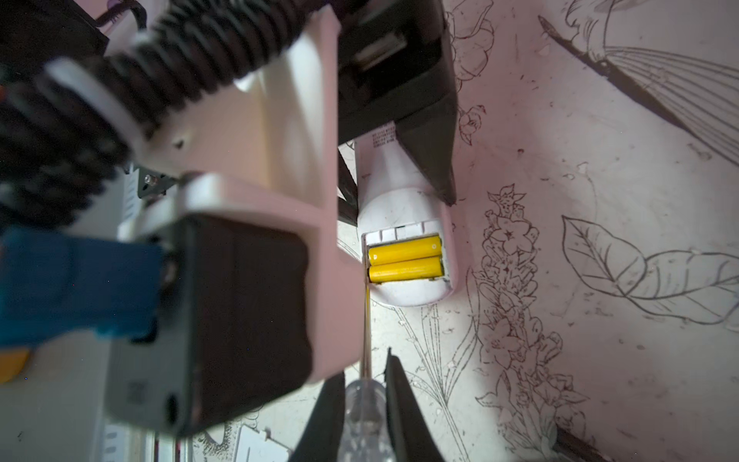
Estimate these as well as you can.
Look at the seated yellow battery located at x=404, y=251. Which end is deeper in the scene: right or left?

Left

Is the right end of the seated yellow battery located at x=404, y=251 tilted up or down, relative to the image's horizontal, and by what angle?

Up by 10°

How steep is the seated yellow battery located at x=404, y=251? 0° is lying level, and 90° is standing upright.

3°

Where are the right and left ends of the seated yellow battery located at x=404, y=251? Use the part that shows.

x=441, y=245 and x=368, y=257

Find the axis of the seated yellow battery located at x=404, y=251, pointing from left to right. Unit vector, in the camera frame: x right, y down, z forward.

x=0.93, y=-0.18, z=-0.32

